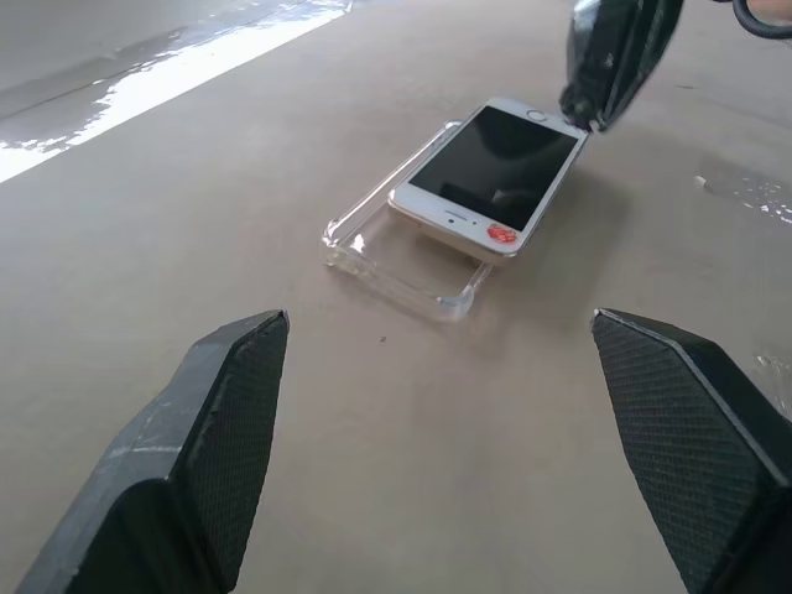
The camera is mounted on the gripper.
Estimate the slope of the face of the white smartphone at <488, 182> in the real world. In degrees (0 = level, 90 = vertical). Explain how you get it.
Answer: Normal (right, down, forward): (0.12, -0.65, -0.75)
Up: (0.13, -0.66, -0.74)
Result: 1°.
